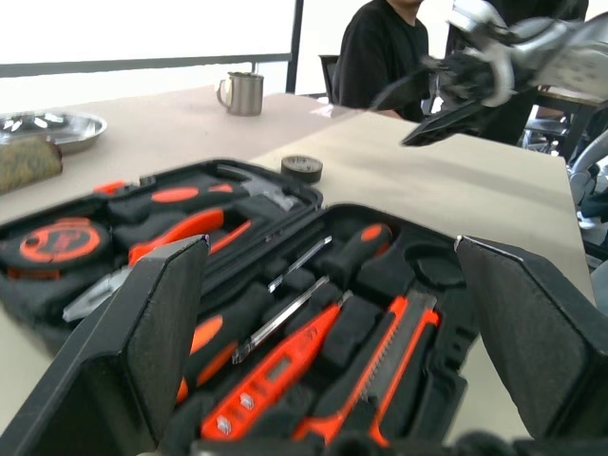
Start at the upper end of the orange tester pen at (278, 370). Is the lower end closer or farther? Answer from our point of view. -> Closer
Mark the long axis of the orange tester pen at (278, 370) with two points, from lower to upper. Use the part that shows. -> (208, 443) and (340, 306)
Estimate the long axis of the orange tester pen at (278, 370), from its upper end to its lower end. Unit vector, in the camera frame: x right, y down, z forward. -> x=-0.55, y=0.34, z=-0.76
